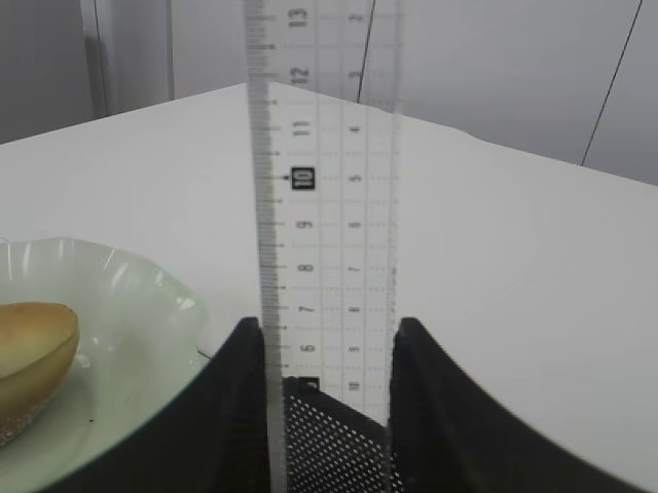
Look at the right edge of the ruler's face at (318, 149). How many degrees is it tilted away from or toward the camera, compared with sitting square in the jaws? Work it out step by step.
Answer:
Normal (right, down, forward): x=-0.03, y=0.27, z=-0.96
Line between the fingertips: x=1.00, y=-0.01, z=0.02
Result: toward the camera by 3 deg
